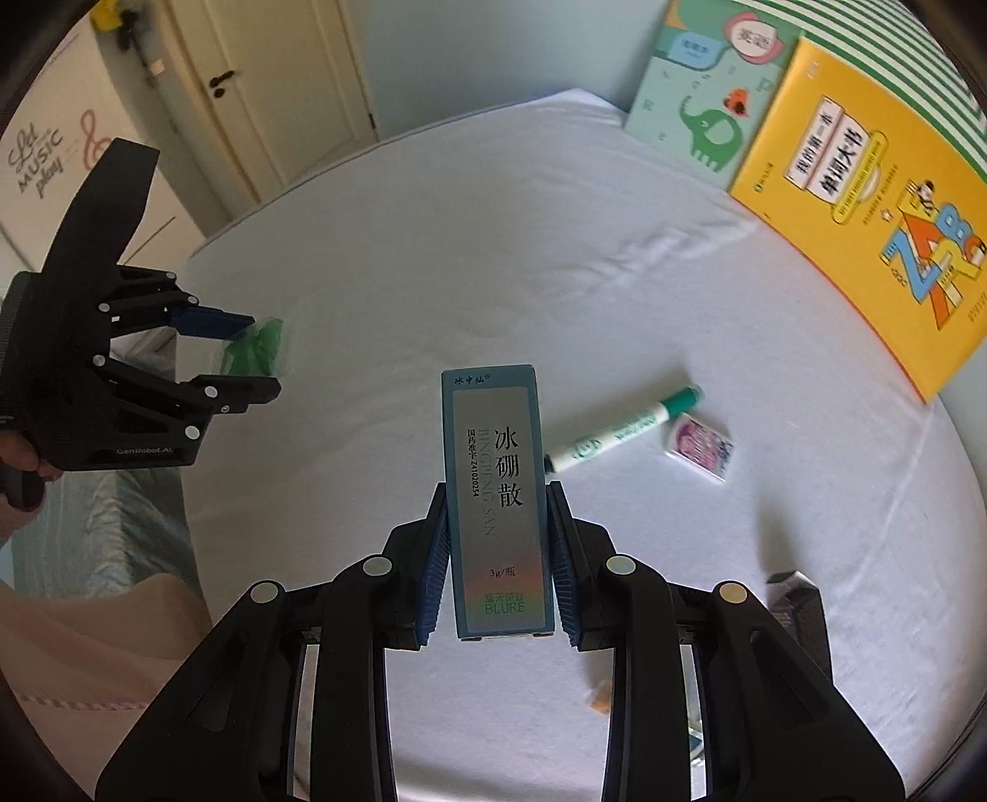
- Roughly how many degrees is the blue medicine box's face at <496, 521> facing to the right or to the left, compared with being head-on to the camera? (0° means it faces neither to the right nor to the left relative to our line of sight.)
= right by 1°
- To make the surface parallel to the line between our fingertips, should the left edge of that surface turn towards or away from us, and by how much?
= 0°
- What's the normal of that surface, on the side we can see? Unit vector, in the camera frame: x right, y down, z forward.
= (0.00, -0.32, -0.95)
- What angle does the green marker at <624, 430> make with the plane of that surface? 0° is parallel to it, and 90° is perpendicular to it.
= 4°
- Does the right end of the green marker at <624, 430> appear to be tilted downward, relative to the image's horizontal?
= nope
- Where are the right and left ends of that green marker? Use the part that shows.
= <702, 390> and <544, 468>
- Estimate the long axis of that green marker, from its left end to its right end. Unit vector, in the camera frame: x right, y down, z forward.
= (0.92, -0.39, 0.06)
